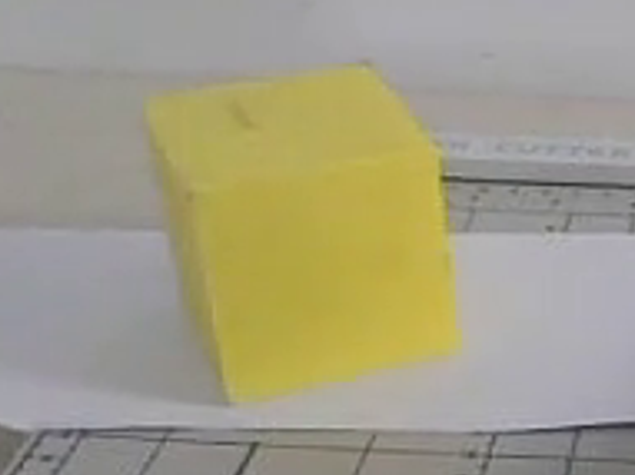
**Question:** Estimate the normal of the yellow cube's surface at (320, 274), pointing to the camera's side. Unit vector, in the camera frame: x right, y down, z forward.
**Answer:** x=0.24, y=0.41, z=-0.88

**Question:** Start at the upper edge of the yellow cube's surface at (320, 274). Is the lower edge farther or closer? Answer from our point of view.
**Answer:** farther

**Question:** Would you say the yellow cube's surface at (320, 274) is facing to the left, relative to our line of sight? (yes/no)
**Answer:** no

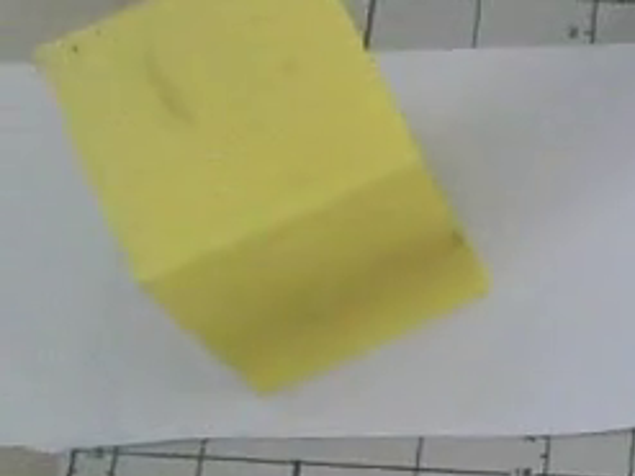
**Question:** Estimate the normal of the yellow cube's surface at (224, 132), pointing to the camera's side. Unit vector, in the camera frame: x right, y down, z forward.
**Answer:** x=-0.34, y=-0.47, z=-0.81

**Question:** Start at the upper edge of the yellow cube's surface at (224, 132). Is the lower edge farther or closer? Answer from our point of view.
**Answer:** closer

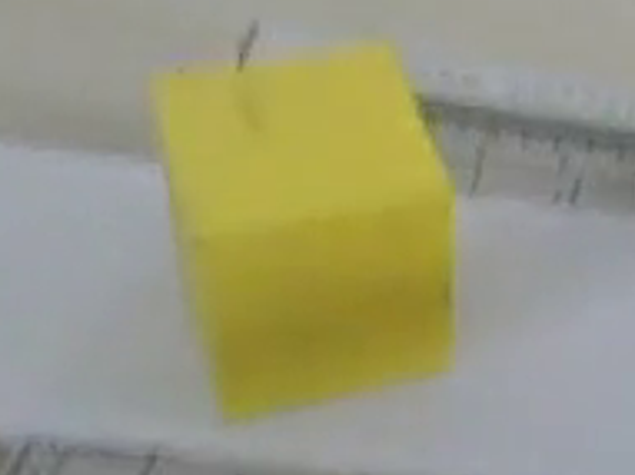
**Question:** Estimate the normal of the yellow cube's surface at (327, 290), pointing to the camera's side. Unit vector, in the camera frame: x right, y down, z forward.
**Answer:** x=0.22, y=0.61, z=-0.76

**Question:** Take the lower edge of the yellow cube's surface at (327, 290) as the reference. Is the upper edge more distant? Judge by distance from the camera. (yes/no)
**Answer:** no

